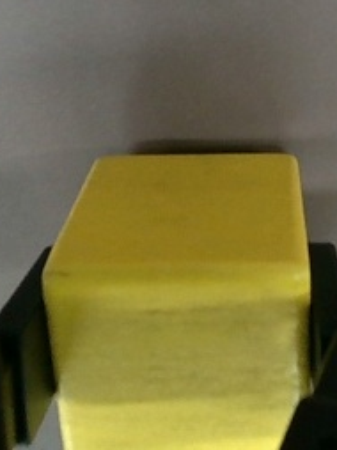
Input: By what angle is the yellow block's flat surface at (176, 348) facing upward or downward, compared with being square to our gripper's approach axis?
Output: downward by 8 degrees
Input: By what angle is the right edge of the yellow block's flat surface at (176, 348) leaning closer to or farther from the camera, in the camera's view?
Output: closer to the camera by 7 degrees
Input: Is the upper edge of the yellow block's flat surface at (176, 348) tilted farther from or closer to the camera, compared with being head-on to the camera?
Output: closer to the camera
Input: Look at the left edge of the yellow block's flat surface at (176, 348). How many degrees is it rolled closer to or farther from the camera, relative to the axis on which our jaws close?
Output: farther from the camera by 2 degrees
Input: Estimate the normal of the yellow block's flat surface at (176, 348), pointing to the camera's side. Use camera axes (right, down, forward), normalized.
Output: x=-0.10, y=0.51, z=-0.85
